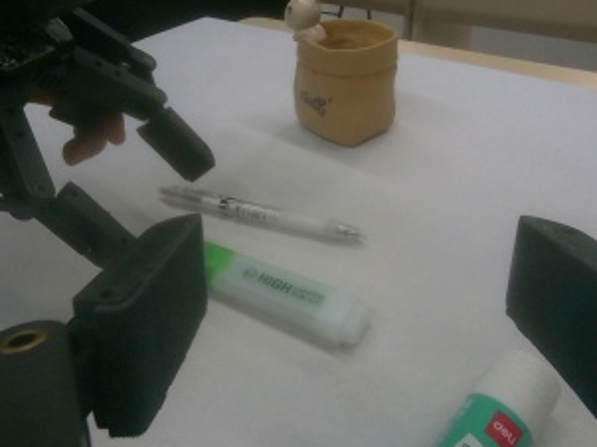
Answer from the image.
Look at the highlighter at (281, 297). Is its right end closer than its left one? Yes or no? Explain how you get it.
Ends: right (365, 332); left (197, 261)
Axis, left to right (right, down, forward): [0.86, 0.29, -0.43]
Result: yes
